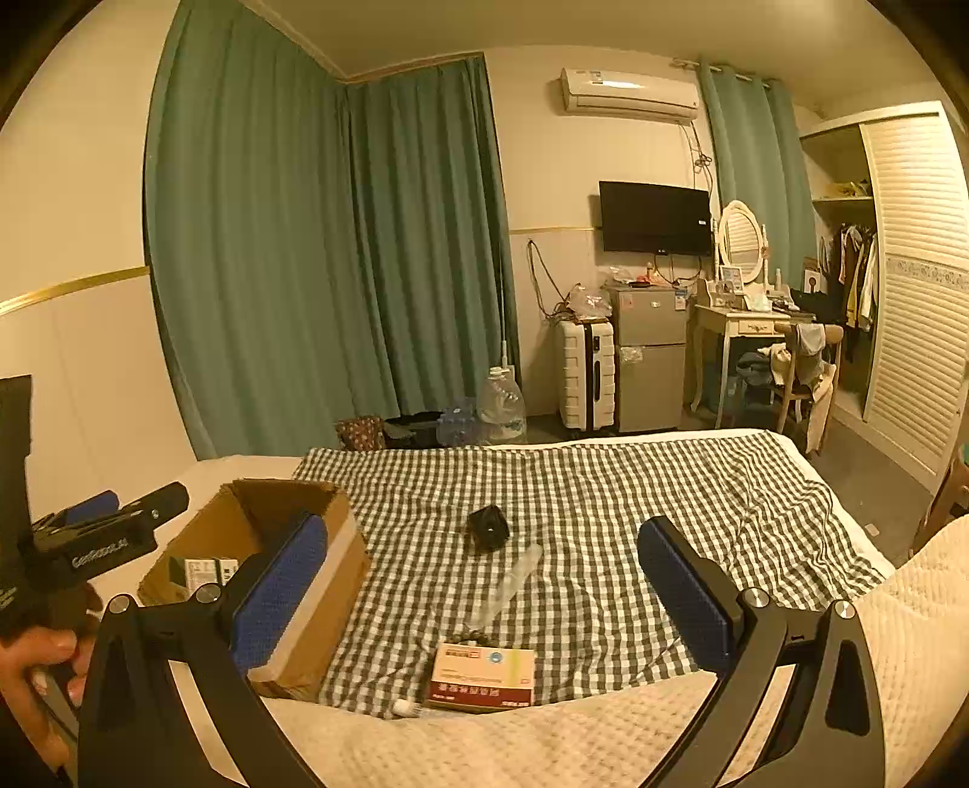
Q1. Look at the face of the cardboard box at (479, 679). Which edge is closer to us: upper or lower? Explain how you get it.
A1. Normal (right, down, forward): (-0.03, -0.89, -0.45)
Result: lower

